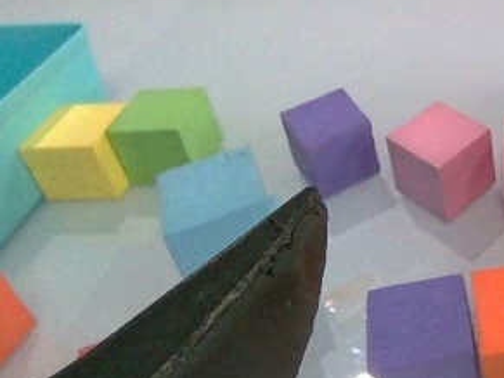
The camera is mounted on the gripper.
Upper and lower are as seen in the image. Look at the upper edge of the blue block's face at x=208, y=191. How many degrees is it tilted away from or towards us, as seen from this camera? 48 degrees away
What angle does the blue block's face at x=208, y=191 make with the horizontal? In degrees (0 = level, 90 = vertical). 3 degrees
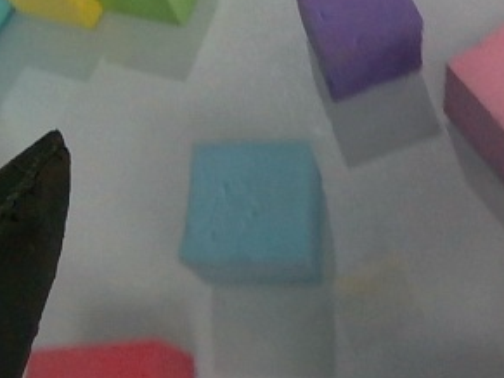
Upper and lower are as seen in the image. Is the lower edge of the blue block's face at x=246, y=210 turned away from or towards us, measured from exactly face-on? towards
